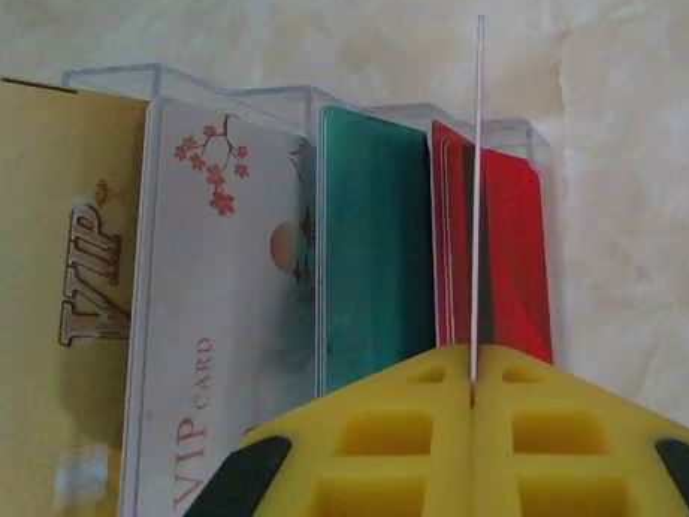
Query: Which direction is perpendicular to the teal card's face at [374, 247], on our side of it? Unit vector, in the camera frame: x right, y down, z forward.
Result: (0.57, -0.09, -0.81)
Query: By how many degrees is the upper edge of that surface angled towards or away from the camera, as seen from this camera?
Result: 8° away from the camera
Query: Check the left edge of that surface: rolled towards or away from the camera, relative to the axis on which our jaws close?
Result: towards the camera
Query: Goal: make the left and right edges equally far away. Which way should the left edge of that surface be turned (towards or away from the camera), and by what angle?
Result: turn it 38° away from the camera
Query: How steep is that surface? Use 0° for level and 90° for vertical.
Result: 57°
